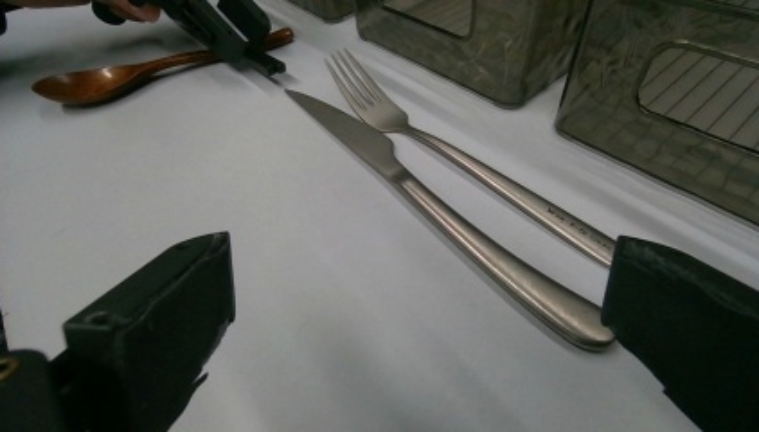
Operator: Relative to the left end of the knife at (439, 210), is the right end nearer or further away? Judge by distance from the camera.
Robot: nearer
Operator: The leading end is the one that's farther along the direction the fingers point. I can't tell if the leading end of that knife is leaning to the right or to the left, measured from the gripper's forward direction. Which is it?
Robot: left
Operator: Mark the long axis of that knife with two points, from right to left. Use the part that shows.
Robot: (600, 353) and (293, 82)
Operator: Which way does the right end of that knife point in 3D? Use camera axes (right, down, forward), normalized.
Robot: x=0.58, y=0.59, z=-0.56
